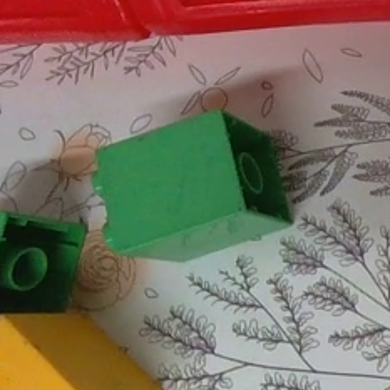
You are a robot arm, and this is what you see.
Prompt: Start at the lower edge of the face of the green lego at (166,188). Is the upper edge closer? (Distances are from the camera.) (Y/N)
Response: N

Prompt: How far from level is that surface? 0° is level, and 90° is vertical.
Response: 2 deg

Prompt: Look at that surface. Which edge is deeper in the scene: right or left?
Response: Left

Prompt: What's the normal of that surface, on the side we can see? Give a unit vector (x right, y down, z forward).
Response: (-0.51, -0.14, -0.85)

